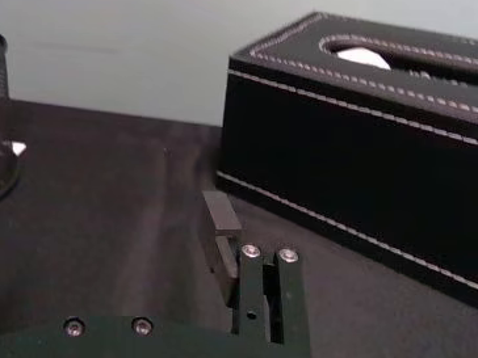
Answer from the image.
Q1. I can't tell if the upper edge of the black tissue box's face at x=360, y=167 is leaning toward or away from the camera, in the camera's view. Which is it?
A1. toward

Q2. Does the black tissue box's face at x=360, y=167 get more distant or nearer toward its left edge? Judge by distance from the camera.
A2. more distant

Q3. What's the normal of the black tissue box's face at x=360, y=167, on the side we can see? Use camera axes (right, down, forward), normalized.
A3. (-0.50, 0.48, -0.73)

